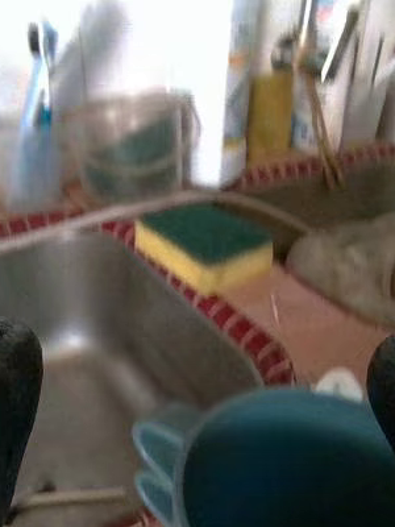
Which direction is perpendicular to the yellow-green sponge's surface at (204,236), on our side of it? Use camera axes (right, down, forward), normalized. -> [0.04, -0.83, -0.55]
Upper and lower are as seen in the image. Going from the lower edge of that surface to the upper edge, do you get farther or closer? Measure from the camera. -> farther
